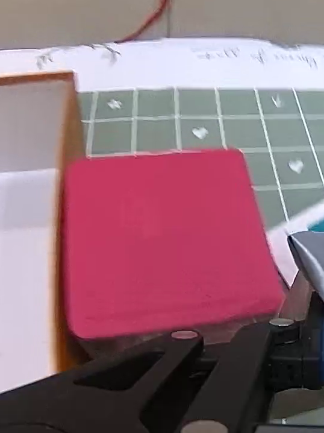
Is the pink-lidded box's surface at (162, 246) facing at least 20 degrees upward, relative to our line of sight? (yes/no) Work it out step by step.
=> Normal (right, down, forward): x=-0.02, y=-0.55, z=-0.83
Result: yes
